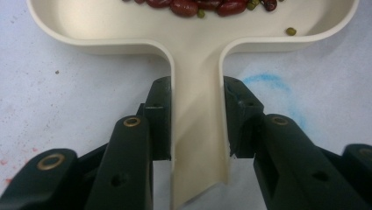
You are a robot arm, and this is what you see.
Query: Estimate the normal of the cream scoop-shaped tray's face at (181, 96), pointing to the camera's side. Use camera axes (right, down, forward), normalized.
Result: [0.00, -0.21, -0.98]
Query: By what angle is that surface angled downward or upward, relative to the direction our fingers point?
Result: 29 deg upward
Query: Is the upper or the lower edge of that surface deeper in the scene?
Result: the upper edge
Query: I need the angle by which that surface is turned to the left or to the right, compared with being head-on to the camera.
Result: 2 deg to the left
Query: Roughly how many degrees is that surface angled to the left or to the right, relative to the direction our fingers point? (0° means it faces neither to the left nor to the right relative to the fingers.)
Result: 0 deg
